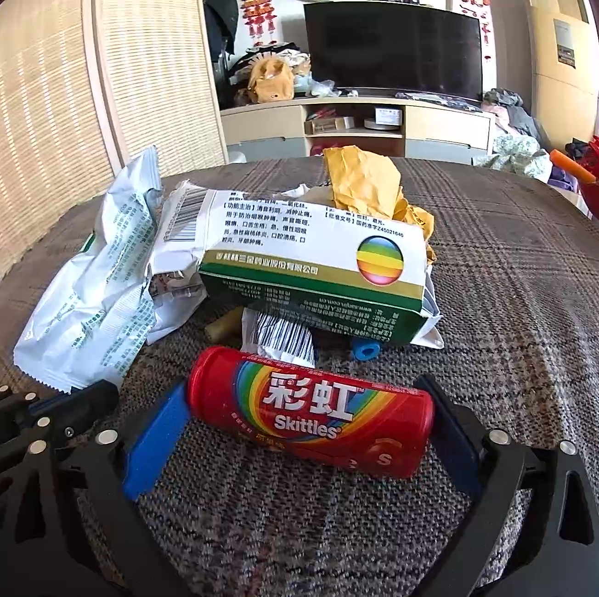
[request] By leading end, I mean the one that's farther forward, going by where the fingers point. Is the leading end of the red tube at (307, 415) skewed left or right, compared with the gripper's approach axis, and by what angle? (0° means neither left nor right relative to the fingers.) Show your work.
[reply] Ends: left (191, 372); right (426, 444)
Axis, right to left (right, down, forward): x=-0.93, y=-0.20, z=0.30
Fingers: x=0.00, y=-0.24, z=0.97
Result: Left by 70°.
